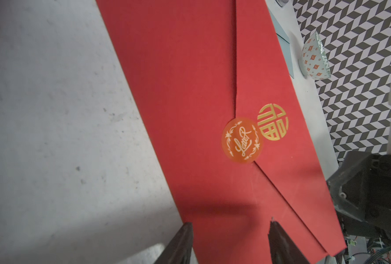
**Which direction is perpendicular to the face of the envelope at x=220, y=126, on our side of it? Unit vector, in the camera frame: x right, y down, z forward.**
(-0.01, -0.05, -1.00)

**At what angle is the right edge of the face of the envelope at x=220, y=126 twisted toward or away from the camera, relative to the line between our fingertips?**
10 degrees away

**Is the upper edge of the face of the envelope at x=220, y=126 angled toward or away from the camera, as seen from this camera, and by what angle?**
5 degrees away

